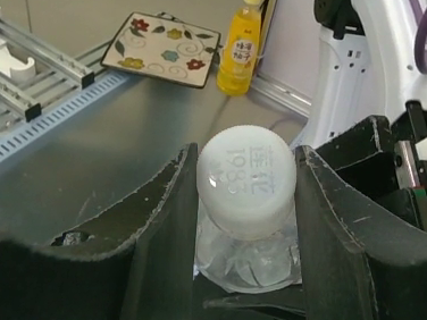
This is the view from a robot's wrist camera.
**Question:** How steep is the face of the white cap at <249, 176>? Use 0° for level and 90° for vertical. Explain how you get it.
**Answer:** Normal (right, down, forward): (-0.08, -0.23, -0.97)
Up: (0.15, -0.63, -0.76)
Result: 29°

